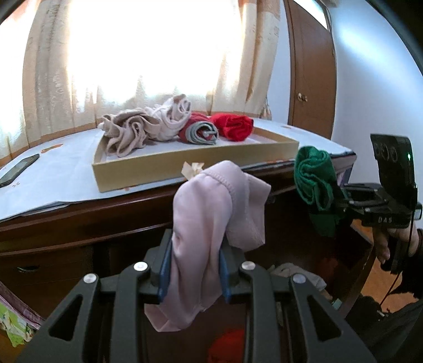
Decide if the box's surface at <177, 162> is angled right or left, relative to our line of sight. Right.
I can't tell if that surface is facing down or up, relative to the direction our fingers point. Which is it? Down.
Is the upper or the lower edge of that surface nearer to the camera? Upper.
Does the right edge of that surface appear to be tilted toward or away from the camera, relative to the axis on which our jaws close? Away.
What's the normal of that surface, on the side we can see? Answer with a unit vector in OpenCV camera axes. x=0.48, y=0.42, z=-0.77
